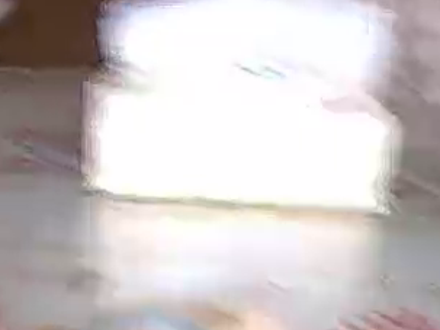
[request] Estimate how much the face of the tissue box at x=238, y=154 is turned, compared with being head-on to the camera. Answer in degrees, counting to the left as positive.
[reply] -2
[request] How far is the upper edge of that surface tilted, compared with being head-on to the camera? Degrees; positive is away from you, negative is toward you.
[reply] -16
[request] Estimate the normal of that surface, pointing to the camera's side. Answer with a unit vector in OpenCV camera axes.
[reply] [0.02, 0.28, -0.96]
